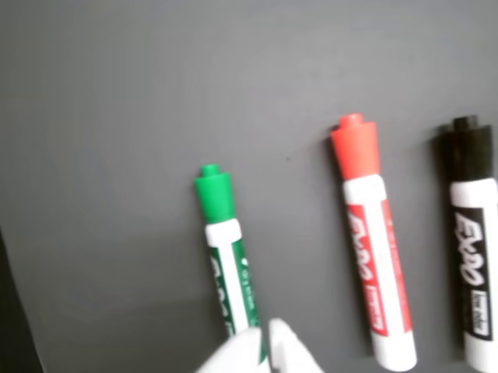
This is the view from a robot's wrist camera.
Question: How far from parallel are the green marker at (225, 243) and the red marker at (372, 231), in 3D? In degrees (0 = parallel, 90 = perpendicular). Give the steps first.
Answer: Ends: lower (243, 331); upper (209, 164)
Axis, upper to lower (right, down, forward): [0.20, 0.98, -0.01]
Other ends: upper (353, 113); lower (394, 371)
Other axis, lower to upper: [-0.21, -0.97, -0.11]
Result: 7°

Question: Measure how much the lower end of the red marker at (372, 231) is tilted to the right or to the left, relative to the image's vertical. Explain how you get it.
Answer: Ends: lower (394, 371); upper (353, 113)
Result: right by 9°

